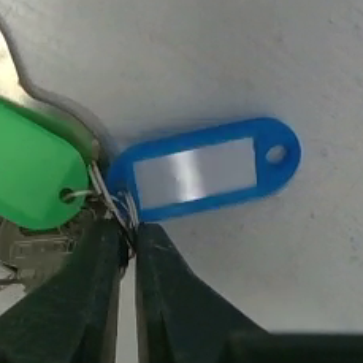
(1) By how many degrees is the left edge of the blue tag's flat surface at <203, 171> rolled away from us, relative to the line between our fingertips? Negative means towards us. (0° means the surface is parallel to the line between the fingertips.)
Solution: -2
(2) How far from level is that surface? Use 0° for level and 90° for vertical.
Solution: 5 degrees.
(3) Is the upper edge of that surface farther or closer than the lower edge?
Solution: Closer.
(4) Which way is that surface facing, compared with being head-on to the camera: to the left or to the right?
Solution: Right.
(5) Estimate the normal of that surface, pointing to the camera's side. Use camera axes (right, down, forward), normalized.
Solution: [0.10, 0.44, -0.89]
